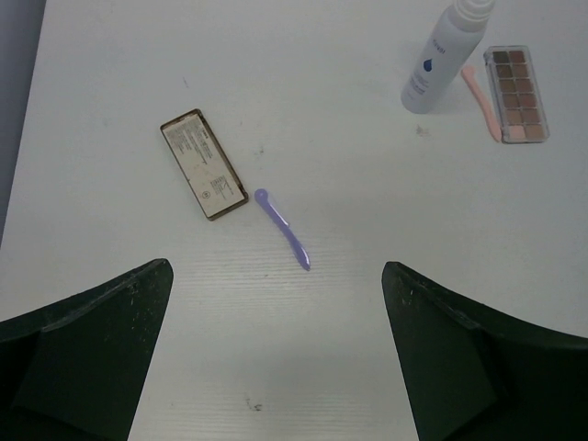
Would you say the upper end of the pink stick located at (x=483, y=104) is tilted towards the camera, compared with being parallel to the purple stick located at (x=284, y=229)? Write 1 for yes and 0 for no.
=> 0
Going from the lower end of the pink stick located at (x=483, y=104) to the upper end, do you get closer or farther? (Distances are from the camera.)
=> farther
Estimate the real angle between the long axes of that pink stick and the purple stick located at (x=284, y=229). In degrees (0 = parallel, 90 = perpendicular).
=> 17°
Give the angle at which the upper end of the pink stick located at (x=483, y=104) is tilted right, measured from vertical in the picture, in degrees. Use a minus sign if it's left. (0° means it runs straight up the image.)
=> -26
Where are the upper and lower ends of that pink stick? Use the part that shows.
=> (x=464, y=66) and (x=501, y=141)
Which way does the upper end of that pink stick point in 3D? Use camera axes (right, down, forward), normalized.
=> x=-0.29, y=-0.92, z=0.24
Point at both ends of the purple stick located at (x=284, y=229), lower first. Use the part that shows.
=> (x=311, y=268) and (x=257, y=190)
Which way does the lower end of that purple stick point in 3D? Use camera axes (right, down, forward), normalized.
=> x=0.56, y=0.80, z=-0.21
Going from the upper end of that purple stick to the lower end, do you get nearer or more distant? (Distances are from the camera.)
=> nearer
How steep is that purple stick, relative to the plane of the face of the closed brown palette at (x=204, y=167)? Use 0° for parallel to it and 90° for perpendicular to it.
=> 0°
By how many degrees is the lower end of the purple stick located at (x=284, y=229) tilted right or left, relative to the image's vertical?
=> 35° right
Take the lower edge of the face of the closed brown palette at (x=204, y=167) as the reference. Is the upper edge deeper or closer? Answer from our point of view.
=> deeper
